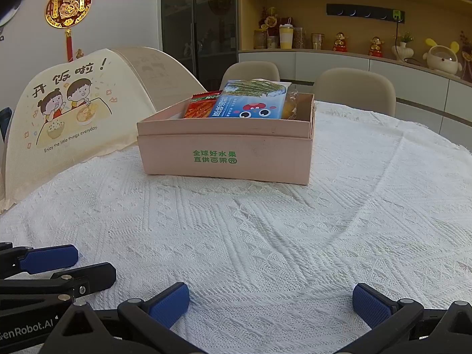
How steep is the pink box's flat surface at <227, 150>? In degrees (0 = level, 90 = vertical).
85 degrees.
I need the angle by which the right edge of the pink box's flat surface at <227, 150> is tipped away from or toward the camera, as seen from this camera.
Toward by 19 degrees.
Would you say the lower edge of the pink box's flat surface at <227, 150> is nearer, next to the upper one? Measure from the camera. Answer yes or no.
No.
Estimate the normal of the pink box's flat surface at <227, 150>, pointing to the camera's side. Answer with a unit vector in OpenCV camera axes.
(-0.28, 0.38, -0.88)
